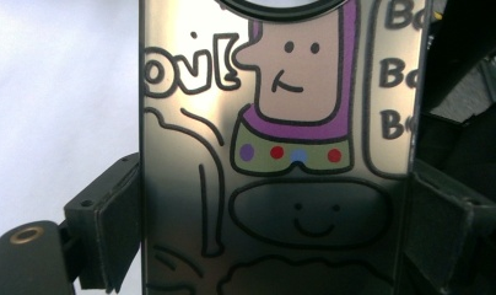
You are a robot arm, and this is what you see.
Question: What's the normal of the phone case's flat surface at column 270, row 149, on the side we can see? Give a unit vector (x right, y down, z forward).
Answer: x=-0.02, y=0.12, z=-0.99

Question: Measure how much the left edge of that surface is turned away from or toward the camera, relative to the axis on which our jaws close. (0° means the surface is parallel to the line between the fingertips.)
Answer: Away by 4°.

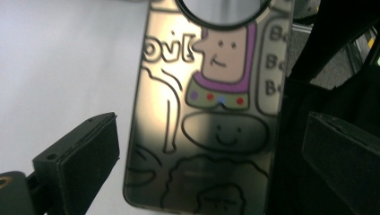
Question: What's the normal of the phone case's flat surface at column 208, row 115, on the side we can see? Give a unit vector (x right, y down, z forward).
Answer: x=-0.05, y=-0.01, z=-1.00

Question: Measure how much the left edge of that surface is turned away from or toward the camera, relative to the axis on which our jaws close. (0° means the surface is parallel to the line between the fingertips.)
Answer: Away by 3°.

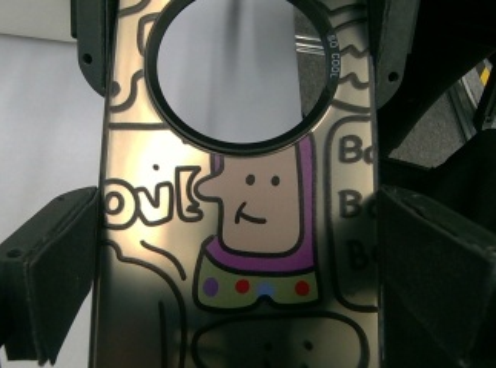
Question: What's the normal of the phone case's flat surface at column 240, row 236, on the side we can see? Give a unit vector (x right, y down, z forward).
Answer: x=0.12, y=-0.15, z=-0.98

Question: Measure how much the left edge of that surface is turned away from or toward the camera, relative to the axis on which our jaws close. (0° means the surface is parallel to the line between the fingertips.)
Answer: Away by 1°.

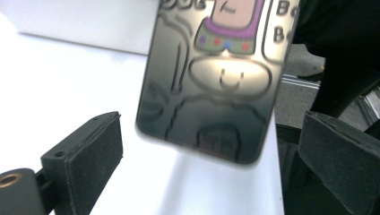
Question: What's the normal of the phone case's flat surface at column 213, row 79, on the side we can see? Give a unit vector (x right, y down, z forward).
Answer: x=-0.16, y=0.06, z=-0.99

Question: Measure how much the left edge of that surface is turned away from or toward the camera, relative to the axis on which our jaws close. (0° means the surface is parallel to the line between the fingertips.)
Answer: Away by 9°.

